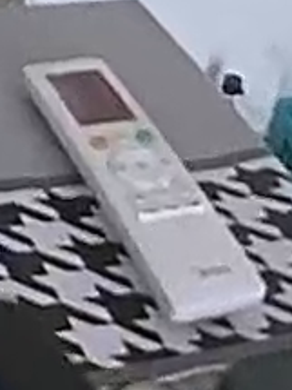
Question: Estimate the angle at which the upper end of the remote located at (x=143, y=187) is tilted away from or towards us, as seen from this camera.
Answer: 44° away

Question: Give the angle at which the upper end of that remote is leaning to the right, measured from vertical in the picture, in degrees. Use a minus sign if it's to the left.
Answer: -33

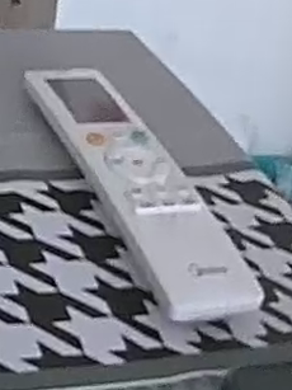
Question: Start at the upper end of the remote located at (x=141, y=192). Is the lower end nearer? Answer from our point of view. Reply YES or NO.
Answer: YES

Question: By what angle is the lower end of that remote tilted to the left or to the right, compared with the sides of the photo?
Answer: 34° right

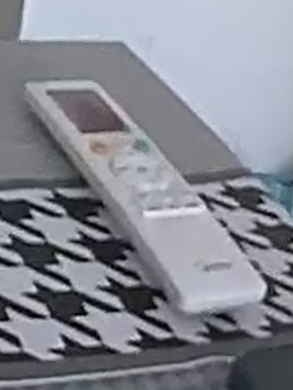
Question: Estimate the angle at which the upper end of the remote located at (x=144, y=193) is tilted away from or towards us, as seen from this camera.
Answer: 45° away

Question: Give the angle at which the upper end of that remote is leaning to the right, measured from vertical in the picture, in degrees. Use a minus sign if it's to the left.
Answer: -38

